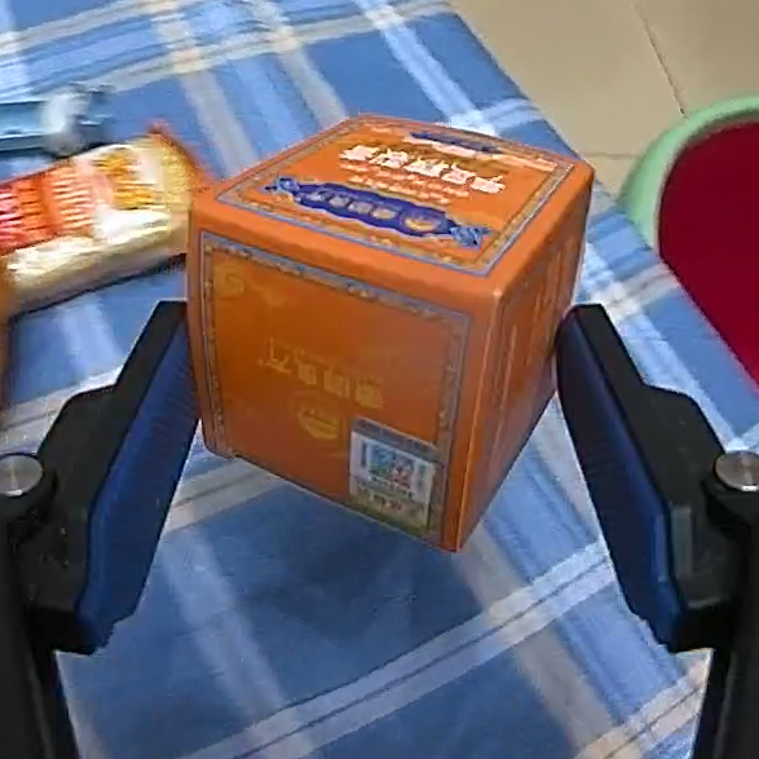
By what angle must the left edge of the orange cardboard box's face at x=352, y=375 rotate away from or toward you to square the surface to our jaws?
Turn it 24° toward me
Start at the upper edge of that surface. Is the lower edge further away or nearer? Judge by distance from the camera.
Further away
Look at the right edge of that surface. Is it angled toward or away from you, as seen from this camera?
Toward me
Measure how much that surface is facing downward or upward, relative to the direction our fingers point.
1° upward
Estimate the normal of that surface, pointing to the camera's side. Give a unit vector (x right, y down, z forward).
x=-0.41, y=0.50, z=-0.76
